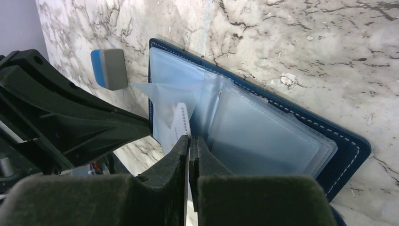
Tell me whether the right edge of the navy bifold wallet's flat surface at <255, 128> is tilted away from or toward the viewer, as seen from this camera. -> Toward the viewer.
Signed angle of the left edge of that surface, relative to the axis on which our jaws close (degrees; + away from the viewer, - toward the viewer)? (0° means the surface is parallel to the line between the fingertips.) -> 43
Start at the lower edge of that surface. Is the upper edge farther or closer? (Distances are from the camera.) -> Closer.
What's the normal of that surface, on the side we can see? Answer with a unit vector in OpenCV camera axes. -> (-0.68, 0.19, -0.71)
